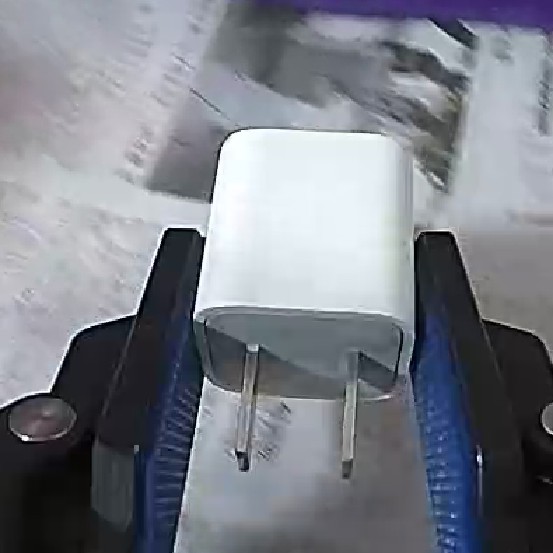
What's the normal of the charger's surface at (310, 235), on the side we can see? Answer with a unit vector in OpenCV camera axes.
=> (-0.07, -0.49, -0.87)
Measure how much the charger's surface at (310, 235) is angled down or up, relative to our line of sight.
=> 32 degrees up
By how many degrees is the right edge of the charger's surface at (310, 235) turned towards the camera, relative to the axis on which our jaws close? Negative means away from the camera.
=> 3
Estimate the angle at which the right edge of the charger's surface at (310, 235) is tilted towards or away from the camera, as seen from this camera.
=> 3 degrees towards the camera
